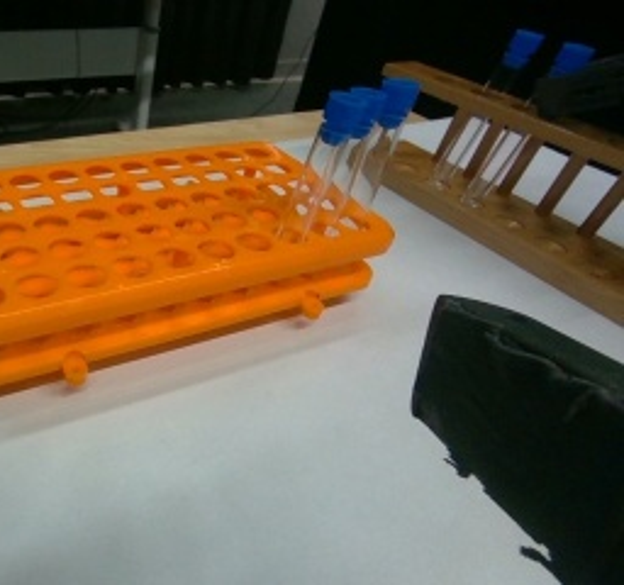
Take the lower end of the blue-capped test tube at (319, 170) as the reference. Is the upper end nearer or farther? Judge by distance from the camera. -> Nearer
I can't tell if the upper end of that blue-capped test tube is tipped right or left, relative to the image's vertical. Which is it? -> Right
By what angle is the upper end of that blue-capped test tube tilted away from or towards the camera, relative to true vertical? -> Towards the camera by 9°
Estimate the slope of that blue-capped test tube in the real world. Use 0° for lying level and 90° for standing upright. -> 80°
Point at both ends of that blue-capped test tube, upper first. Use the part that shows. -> (350, 92) and (290, 240)
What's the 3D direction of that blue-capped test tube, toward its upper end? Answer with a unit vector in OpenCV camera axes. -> (0.31, -0.66, -0.68)
